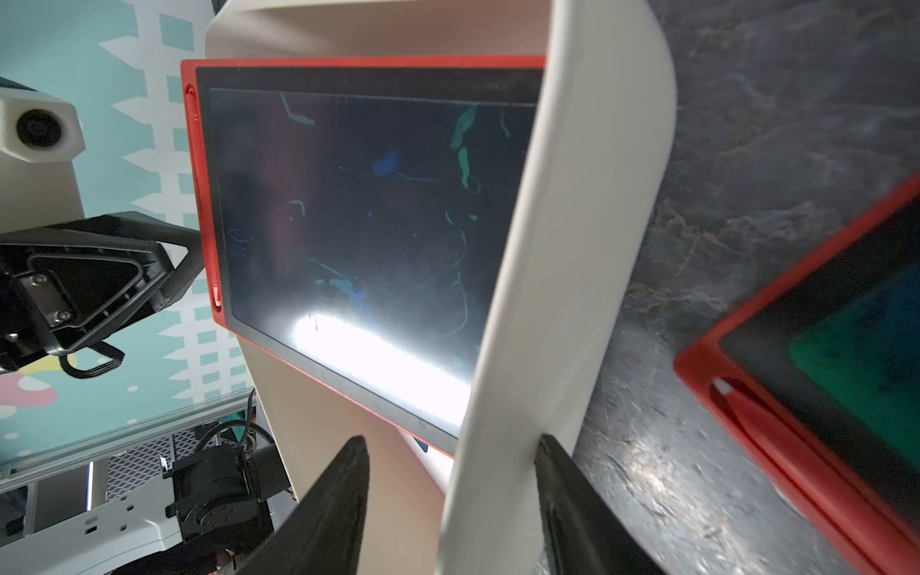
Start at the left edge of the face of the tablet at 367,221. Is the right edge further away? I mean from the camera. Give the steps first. Normal (right, down, forward): [-0.47, 0.19, -0.86]
Result: No.
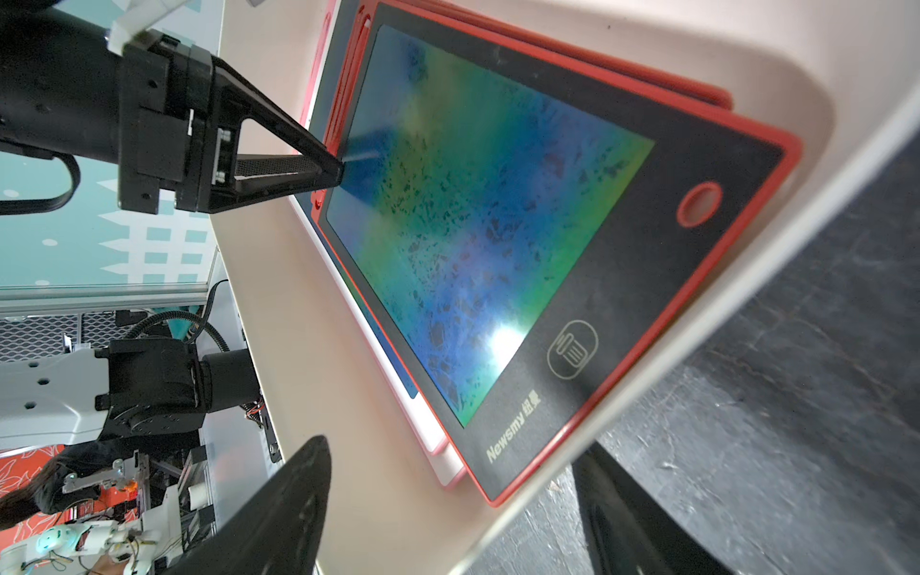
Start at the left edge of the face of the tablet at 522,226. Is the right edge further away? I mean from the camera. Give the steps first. Normal (right, down, forward): [-0.71, 0.05, -0.70]
Result: No.
